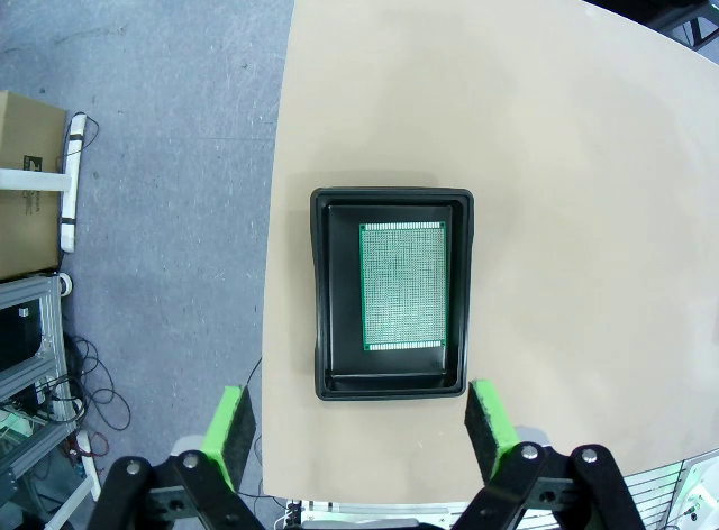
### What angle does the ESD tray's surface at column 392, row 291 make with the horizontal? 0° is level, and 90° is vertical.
1°

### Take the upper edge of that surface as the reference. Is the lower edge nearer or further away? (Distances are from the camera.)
Further away

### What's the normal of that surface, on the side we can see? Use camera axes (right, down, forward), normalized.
[0.02, 0.14, -0.99]

